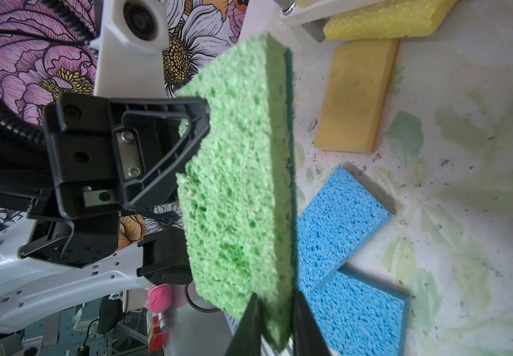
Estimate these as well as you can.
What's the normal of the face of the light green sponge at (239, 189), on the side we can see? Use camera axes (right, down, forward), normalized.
(-0.70, 0.11, -0.71)
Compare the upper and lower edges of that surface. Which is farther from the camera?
lower
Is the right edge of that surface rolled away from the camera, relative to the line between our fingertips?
no
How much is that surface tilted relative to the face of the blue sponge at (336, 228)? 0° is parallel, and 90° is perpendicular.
25 deg
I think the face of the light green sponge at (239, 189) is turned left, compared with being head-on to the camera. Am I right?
yes
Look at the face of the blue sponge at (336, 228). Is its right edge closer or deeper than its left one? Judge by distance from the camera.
closer
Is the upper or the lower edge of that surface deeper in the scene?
upper
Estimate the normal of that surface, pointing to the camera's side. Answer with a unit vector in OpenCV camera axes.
(-0.79, -0.29, -0.54)
